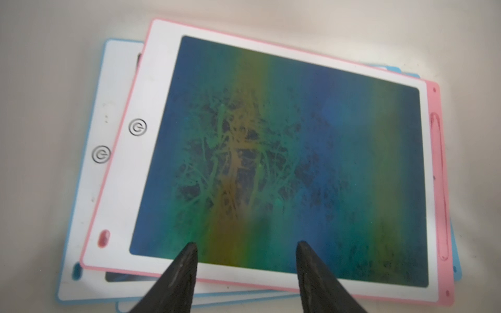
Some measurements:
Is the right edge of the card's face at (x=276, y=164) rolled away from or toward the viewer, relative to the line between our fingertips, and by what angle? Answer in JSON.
{"direction": "away", "degrees": 6}
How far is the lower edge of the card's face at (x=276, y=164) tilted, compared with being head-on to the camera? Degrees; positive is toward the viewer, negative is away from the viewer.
5
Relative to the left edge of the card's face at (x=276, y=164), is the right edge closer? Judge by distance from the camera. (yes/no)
No
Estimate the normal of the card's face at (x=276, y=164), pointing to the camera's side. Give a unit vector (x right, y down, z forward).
x=0.12, y=-0.12, z=-0.99
